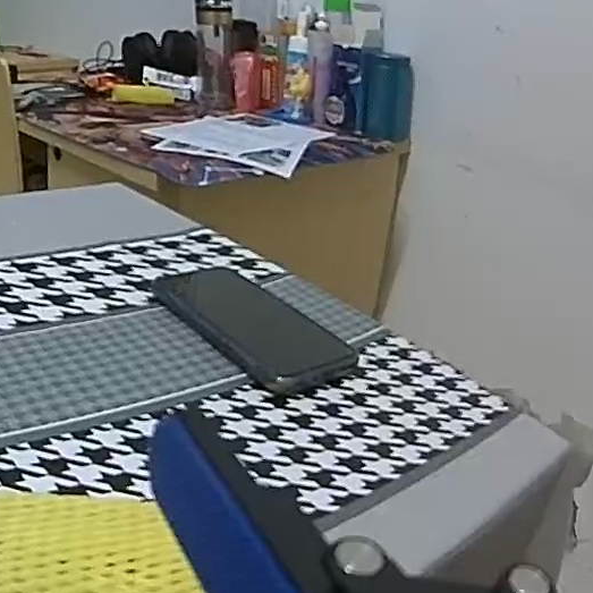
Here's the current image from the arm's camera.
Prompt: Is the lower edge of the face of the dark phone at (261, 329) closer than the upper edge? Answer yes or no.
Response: yes

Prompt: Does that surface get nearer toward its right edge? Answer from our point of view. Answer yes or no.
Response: no

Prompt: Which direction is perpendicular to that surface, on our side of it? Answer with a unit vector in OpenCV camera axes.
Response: (0.15, -0.90, -0.40)

